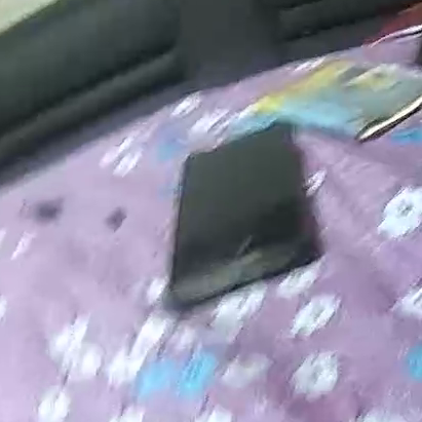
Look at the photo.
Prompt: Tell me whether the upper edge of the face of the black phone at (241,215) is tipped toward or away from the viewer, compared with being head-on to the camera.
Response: away

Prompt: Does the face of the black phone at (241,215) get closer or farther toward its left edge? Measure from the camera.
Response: farther

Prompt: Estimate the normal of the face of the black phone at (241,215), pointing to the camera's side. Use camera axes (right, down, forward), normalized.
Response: [-0.38, -0.80, -0.46]

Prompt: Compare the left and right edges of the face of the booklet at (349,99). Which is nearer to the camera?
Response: the right edge

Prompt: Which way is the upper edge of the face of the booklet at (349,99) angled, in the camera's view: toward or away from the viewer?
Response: away

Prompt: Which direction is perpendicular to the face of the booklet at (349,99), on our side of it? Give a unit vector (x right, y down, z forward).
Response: [-0.36, -0.79, -0.49]

